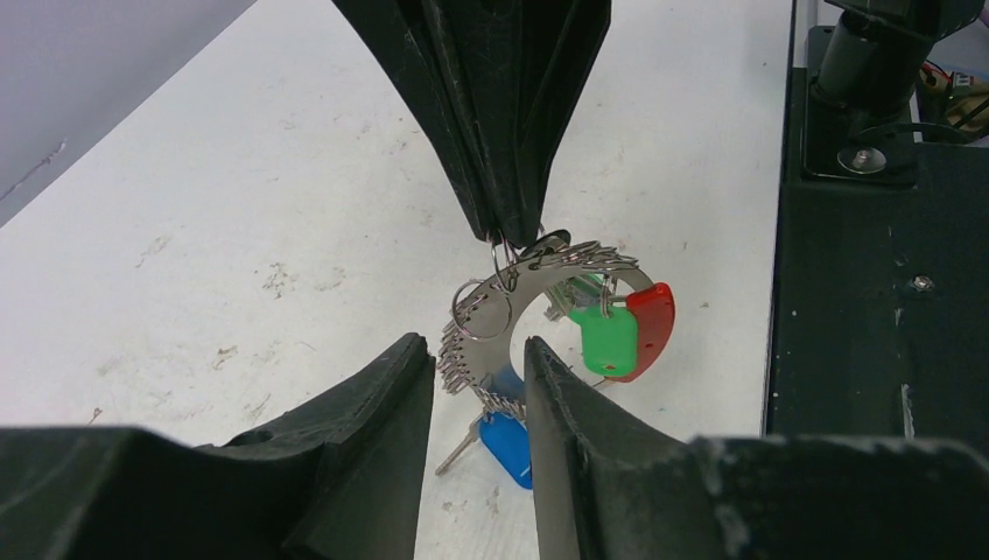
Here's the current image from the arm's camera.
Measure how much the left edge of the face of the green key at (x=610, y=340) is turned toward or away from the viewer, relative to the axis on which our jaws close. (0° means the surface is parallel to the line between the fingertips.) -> 9° away from the viewer.
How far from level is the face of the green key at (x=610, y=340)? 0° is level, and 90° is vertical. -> 75°.
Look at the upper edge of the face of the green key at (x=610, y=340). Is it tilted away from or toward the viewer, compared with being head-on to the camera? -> Toward the viewer.
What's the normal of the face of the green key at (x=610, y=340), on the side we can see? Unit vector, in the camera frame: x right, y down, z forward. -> [-0.16, 0.63, -0.76]
